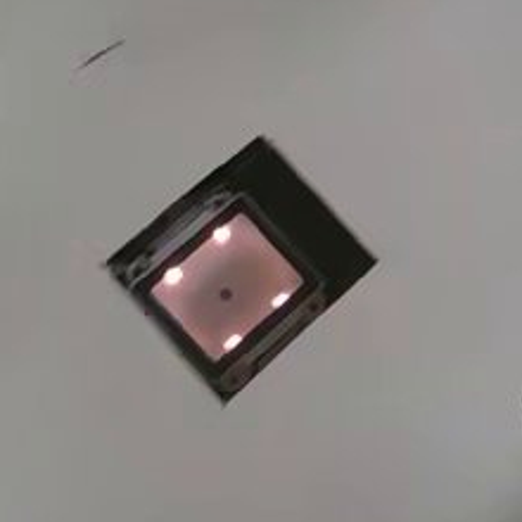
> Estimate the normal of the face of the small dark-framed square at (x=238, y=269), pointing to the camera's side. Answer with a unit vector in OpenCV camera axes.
x=0.10, y=-0.17, z=-0.98
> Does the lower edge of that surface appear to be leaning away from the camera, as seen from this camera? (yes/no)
no
